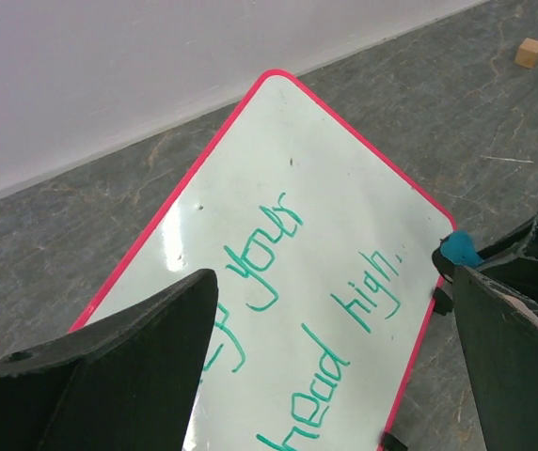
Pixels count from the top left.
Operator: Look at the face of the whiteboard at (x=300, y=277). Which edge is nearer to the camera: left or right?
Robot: The left edge
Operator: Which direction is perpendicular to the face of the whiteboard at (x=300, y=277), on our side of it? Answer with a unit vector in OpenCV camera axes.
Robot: (0.38, -0.18, -0.91)
